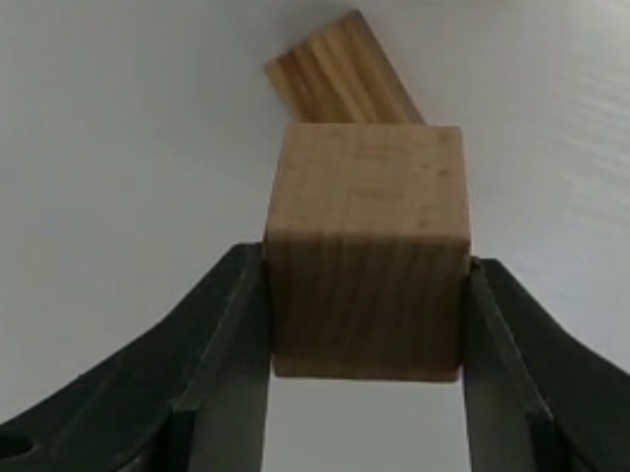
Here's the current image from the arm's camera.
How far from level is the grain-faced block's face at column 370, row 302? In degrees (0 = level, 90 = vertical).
16 deg

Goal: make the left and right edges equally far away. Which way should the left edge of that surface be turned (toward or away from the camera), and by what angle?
Turn it toward the camera by 3 deg

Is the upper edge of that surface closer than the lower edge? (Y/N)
Y

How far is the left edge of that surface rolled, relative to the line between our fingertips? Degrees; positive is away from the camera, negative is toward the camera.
3

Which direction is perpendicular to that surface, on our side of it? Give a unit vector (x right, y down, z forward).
x=-0.10, y=0.58, z=-0.81

